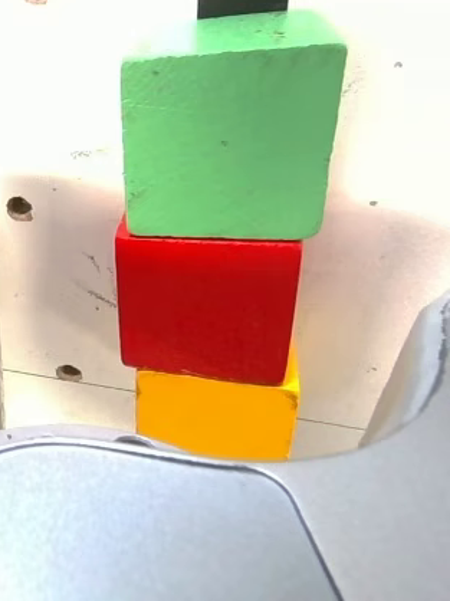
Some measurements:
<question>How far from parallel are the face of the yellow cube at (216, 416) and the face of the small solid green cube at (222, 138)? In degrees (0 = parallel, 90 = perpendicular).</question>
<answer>3 degrees</answer>
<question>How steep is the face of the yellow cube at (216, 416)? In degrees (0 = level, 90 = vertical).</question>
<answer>2 degrees</answer>
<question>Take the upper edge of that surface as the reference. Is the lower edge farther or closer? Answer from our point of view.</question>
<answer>farther</answer>
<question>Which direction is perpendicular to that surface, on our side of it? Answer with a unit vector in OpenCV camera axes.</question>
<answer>[0.01, 0.60, -0.80]</answer>
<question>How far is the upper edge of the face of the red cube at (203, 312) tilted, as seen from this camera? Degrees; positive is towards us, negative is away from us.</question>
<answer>36</answer>
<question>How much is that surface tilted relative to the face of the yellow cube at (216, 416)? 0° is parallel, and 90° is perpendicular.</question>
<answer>2 degrees</answer>
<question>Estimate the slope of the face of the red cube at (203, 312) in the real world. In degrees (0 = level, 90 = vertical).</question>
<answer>0 degrees</answer>
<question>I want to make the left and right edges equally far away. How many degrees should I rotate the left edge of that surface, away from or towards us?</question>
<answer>turn it towards us by 3 degrees</answer>
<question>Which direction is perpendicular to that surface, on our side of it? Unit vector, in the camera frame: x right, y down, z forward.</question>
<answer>[-0.01, 0.57, -0.82]</answer>
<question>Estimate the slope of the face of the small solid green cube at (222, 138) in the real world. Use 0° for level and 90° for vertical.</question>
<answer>3 degrees</answer>
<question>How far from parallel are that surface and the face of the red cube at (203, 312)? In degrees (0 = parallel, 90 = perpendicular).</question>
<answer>3 degrees</answer>
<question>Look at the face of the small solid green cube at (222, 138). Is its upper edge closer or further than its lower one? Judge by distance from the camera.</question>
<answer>closer</answer>
